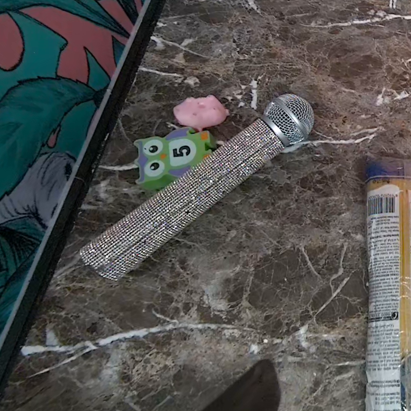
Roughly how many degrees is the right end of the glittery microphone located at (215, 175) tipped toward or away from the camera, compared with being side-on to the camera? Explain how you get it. Ends: right (309, 104); left (92, 269)
Axis, left to right (right, down, forward): x=0.75, y=-0.65, z=-0.13
Result: 4° toward
